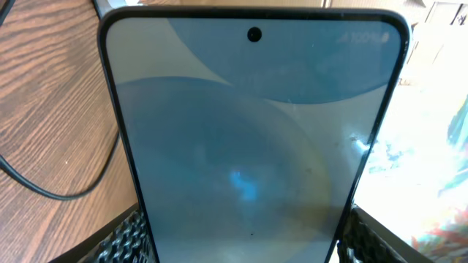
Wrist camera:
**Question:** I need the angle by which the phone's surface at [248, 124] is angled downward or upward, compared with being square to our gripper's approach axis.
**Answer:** downward by 2°

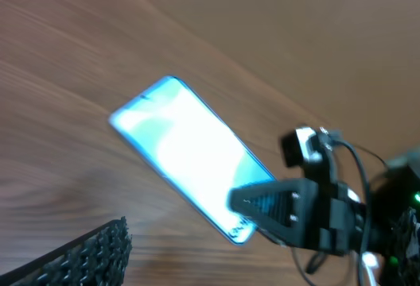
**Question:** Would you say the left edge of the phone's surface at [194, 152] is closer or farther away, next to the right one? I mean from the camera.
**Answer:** closer

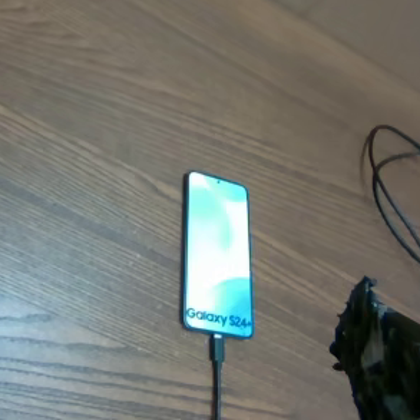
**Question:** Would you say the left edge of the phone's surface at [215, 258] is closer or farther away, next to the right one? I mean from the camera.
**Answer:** closer

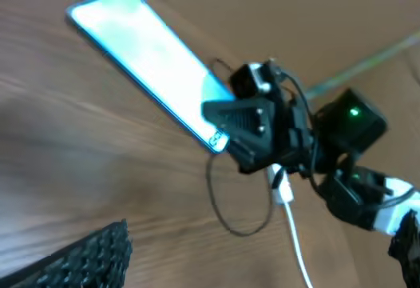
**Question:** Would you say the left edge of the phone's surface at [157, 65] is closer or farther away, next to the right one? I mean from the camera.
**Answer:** closer

